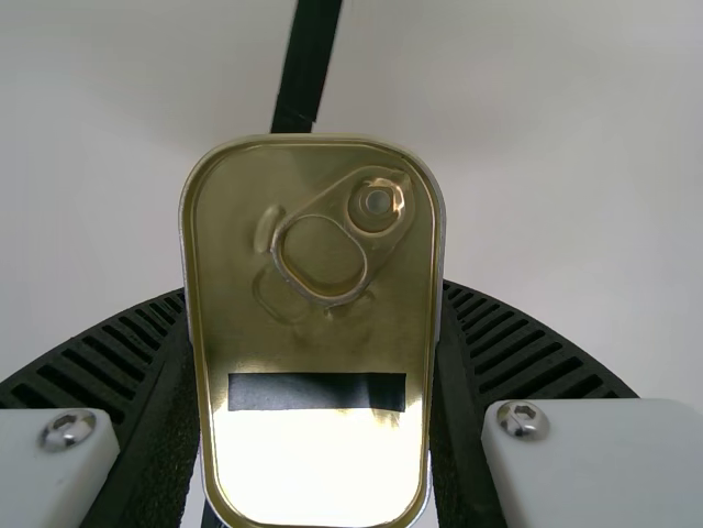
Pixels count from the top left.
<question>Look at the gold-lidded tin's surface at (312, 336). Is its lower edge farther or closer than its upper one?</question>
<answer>farther</answer>
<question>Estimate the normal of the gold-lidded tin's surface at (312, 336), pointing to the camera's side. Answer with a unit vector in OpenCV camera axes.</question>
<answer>x=0.02, y=0.14, z=-0.99</answer>
